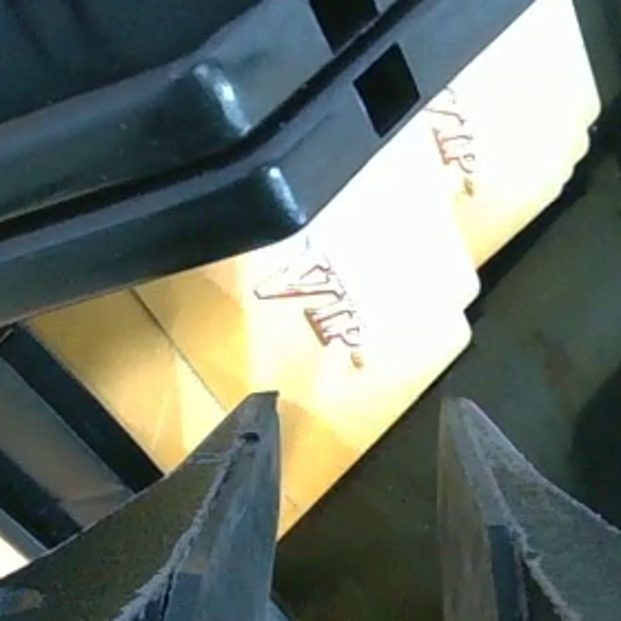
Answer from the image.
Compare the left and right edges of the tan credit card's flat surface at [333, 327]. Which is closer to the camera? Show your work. Normal (right, down, forward): [0.67, 0.23, -0.71]
Result: left
